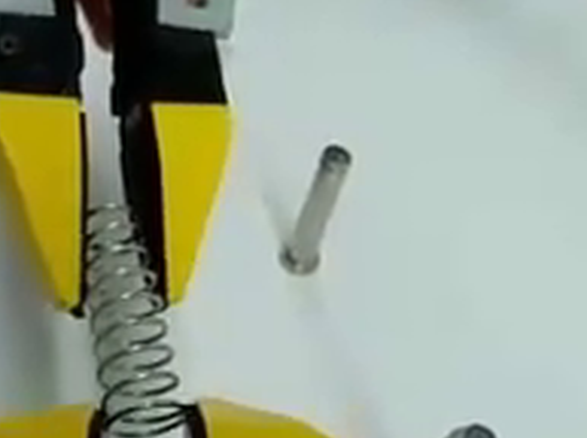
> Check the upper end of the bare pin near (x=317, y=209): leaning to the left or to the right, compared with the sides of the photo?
right
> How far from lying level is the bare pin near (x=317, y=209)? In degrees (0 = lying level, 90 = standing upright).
88°
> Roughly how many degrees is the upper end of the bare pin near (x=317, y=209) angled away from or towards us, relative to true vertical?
2° towards
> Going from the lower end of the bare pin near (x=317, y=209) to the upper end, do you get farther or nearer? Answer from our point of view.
nearer
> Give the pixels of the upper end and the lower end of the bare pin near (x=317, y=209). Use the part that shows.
(x=341, y=145) and (x=290, y=273)
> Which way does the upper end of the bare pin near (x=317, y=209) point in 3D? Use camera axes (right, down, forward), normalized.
x=0.25, y=-0.66, z=-0.71
